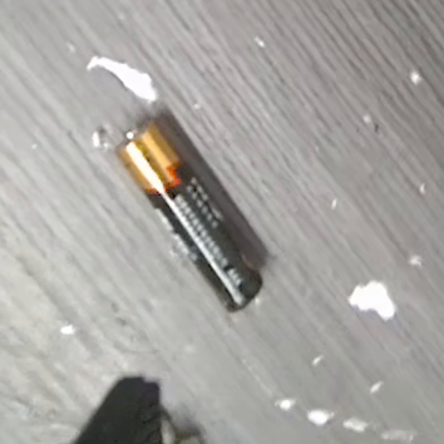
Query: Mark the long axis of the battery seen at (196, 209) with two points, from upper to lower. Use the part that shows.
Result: (140, 123) and (253, 298)
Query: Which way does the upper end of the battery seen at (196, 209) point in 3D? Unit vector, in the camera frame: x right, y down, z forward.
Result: (-0.58, -0.79, -0.19)
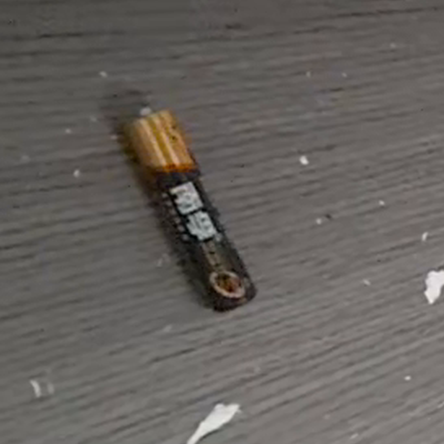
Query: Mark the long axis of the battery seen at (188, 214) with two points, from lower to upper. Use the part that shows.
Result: (234, 308) and (141, 115)
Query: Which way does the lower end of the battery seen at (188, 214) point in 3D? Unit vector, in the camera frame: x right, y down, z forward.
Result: (0.40, 0.91, 0.12)
